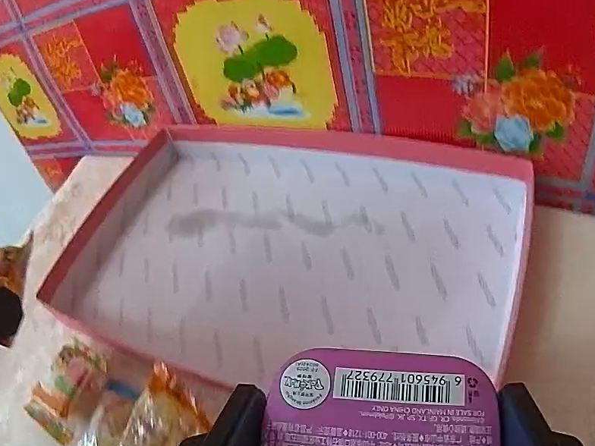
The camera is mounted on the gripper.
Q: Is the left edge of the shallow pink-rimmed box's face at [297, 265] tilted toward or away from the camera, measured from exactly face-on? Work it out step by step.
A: Normal (right, down, forward): (-0.24, -0.67, -0.71)
Result: away
